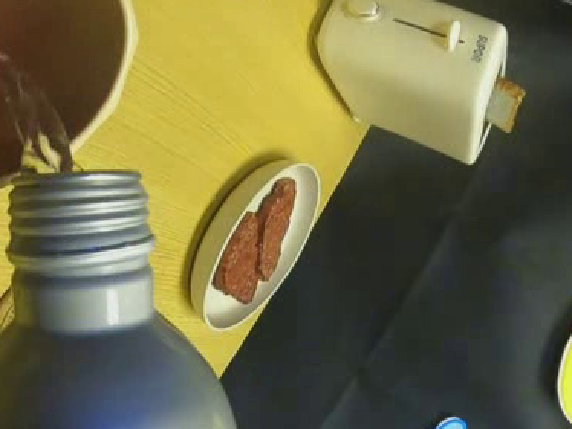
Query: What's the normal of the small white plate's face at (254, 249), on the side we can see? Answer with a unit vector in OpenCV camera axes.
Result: (0.83, 0.38, -0.40)
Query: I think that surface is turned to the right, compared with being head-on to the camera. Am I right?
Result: Yep
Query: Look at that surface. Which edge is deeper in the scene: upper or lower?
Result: Lower
